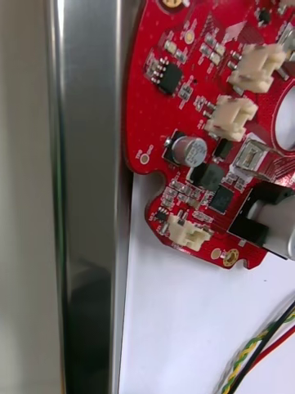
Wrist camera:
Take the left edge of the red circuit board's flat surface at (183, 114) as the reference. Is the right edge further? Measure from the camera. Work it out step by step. Normal (right, down, forward): x=0.40, y=0.20, z=-0.89
Result: Yes
